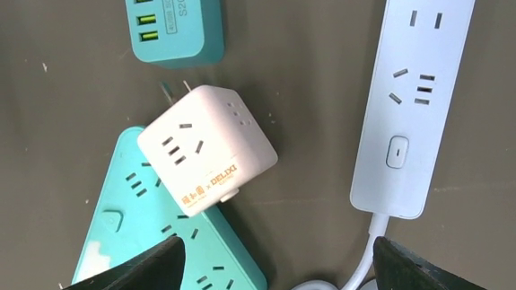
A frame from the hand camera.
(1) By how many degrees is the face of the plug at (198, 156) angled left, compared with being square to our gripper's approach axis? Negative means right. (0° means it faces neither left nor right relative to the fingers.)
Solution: 14
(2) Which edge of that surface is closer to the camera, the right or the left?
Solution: the right edge
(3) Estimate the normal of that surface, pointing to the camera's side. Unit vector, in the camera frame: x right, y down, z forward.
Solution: x=-0.26, y=0.04, z=-0.96
